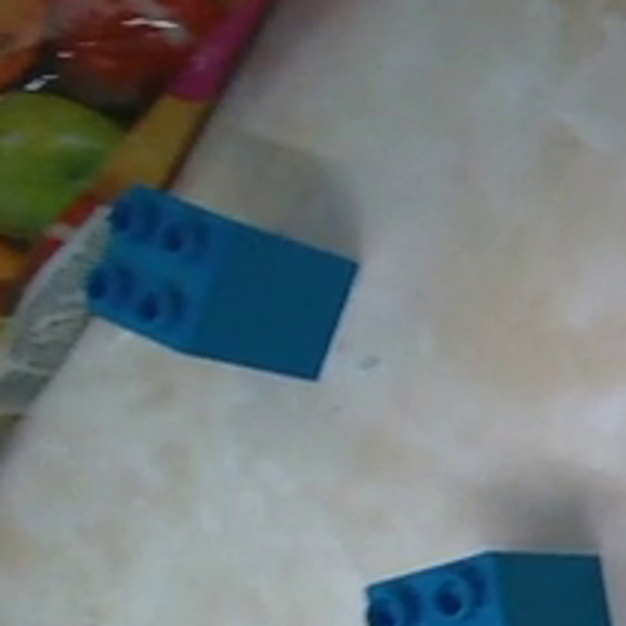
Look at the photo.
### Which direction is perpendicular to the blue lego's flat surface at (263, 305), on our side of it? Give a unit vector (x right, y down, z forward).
x=0.66, y=0.24, z=-0.71

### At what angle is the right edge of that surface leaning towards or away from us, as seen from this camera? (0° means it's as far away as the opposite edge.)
41 degrees away from us.

